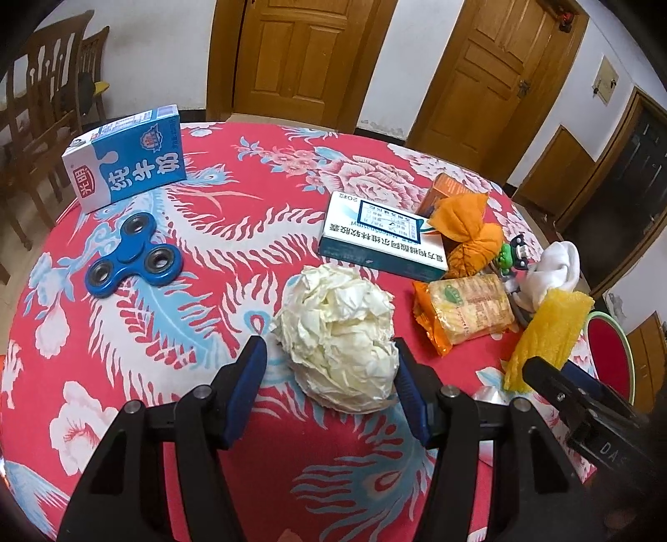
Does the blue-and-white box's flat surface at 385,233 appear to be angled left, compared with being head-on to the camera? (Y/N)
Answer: N
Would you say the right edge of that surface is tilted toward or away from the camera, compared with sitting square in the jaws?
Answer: away from the camera
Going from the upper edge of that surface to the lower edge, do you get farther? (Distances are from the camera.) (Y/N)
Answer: N
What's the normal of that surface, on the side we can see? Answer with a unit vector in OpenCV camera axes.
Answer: x=0.22, y=-0.56, z=-0.80
